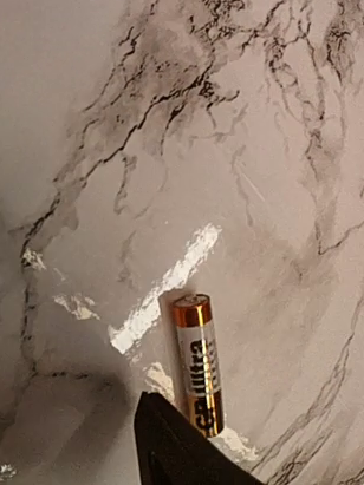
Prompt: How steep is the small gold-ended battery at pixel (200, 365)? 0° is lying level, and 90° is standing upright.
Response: 2°

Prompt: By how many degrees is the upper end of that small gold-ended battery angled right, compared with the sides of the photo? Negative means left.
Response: -7

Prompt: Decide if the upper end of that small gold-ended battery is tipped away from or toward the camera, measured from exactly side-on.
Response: Toward

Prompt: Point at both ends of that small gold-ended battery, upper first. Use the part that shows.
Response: (190, 294) and (207, 436)

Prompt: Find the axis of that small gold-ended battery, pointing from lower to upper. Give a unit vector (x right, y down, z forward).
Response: [-0.20, -0.97, -0.12]

